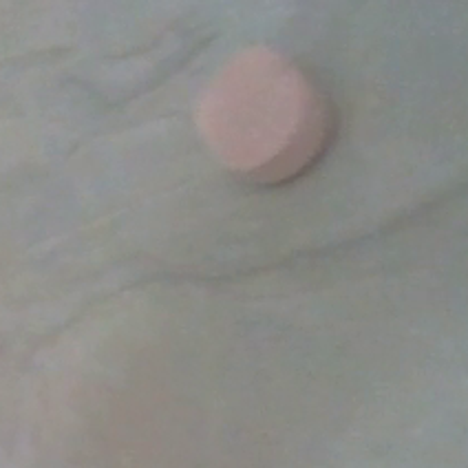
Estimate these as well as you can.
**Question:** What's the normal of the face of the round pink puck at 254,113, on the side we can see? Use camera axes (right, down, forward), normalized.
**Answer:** x=-0.55, y=-0.28, z=-0.78

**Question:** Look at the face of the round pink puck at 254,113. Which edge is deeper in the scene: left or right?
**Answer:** The left edge

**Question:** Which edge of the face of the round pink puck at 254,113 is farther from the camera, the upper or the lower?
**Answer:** The upper edge

